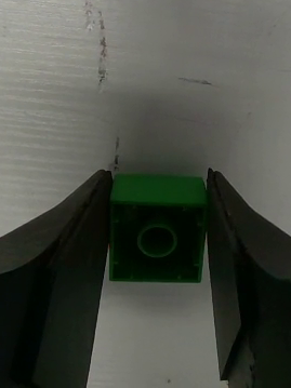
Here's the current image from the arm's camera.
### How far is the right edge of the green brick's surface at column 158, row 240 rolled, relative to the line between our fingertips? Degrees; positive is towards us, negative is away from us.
-6

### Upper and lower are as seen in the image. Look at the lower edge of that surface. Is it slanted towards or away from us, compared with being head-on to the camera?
away from us

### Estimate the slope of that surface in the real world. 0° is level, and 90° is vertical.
8 degrees

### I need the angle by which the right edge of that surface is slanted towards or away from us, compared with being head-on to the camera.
4 degrees away from us

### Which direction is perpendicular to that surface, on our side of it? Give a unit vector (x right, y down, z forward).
x=0.03, y=0.36, z=-0.93

